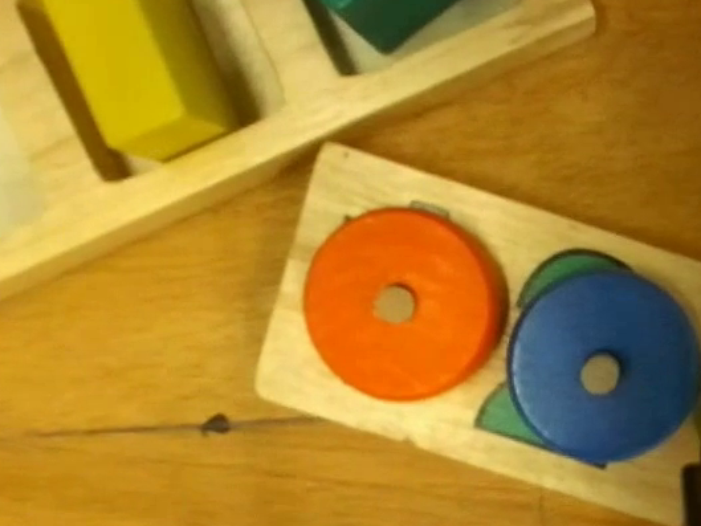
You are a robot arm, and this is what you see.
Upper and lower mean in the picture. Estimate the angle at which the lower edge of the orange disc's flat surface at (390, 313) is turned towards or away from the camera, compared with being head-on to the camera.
Towards the camera by 3 degrees.
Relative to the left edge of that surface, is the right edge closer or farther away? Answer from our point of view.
Closer.
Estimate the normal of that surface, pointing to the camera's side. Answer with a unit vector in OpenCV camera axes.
x=-0.24, y=-0.09, z=-0.97
